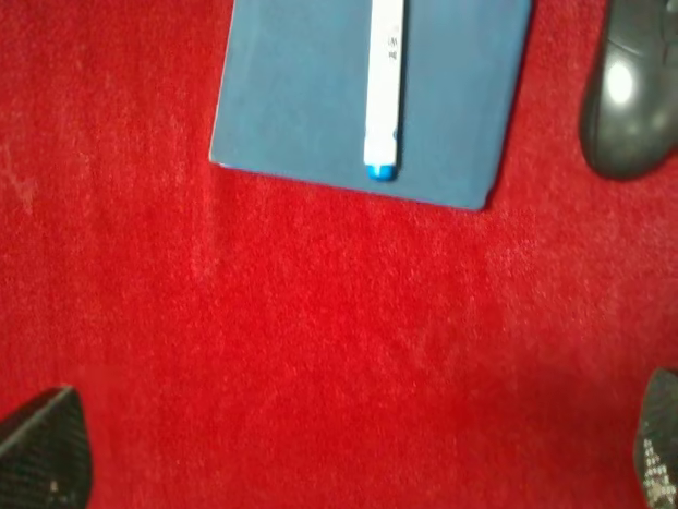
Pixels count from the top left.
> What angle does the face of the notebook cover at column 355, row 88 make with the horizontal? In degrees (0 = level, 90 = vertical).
1 degree
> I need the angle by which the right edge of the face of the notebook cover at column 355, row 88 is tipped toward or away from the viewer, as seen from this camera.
0 degrees
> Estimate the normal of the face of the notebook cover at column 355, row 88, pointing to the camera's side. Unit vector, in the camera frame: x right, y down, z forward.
x=-0.02, y=0.06, z=-1.00
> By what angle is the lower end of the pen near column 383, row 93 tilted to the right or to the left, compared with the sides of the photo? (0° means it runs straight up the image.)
left by 3 degrees
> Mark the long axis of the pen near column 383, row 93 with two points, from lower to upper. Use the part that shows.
column 379, row 180 and column 389, row 0
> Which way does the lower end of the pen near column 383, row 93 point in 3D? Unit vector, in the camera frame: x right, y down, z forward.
x=-0.05, y=1.00, z=0.07
